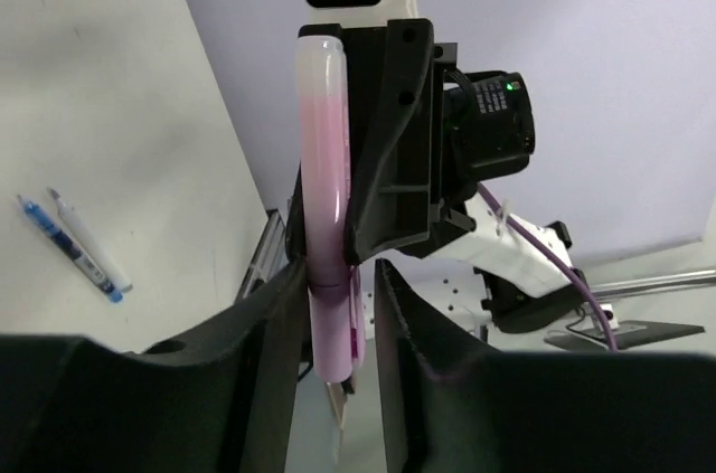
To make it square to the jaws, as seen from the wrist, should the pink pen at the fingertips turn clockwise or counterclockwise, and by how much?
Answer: turn it clockwise by 3°
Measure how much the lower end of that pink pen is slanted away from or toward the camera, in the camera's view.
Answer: away by 16°
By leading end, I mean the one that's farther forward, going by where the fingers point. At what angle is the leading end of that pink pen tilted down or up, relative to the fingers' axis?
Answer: up by 54°
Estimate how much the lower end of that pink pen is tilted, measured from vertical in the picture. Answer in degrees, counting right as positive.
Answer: 3
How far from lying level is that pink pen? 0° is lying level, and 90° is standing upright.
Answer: 10°
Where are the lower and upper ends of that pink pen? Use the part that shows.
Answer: (337,382) and (320,36)
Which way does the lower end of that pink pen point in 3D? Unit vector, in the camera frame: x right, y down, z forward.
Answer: (0.03, 0.95, 0.30)
